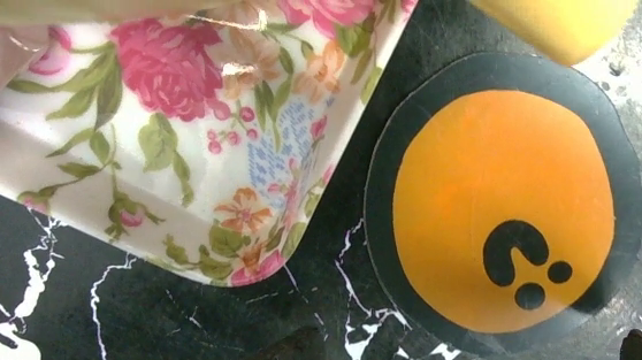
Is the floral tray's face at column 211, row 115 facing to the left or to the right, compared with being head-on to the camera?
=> left
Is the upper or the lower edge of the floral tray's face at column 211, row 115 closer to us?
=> upper
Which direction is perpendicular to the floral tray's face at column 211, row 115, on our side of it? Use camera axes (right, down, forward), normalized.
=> [-0.26, 0.26, -0.93]
